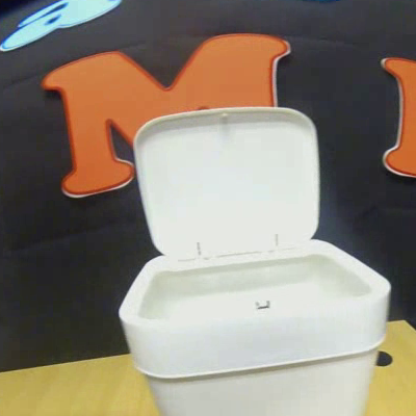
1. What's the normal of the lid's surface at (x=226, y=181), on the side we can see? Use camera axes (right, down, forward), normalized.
[0.04, 0.13, -0.99]
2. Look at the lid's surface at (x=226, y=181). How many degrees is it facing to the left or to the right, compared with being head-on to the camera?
5° to the right
